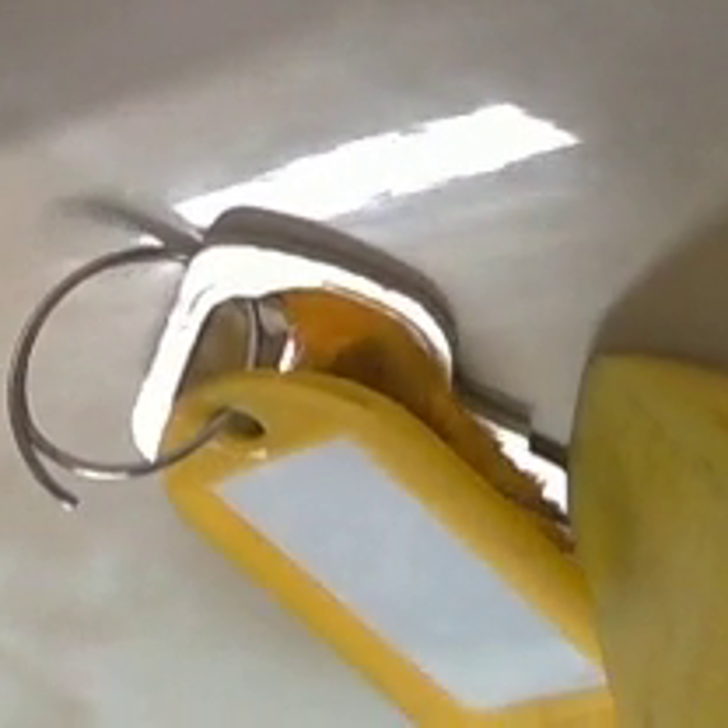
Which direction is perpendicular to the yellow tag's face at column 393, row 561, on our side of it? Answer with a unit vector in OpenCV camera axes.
(-0.24, 0.65, -0.72)
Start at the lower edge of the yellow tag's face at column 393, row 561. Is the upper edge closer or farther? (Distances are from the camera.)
Closer
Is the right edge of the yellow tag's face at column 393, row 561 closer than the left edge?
Yes
